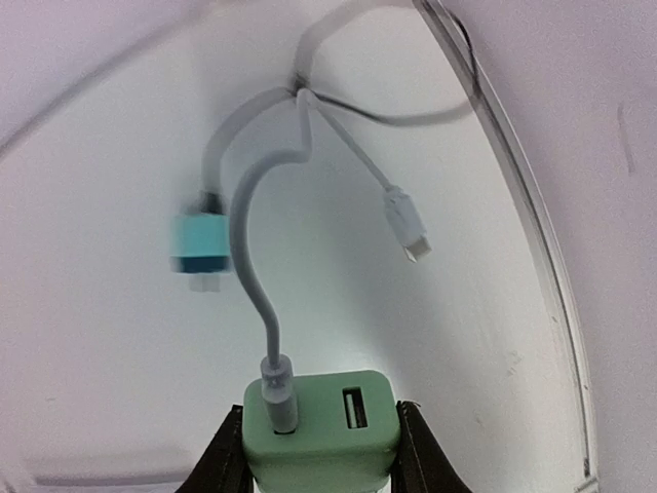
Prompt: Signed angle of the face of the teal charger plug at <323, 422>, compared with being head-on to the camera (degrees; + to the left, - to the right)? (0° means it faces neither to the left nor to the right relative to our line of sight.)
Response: 0

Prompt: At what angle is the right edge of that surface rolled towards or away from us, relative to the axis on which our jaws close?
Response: 0°

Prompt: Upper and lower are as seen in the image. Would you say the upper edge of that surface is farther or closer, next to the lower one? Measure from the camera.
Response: farther

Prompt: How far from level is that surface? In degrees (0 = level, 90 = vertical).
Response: 48°

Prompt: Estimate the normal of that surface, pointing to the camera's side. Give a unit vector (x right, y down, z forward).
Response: x=0.00, y=-0.75, z=-0.66

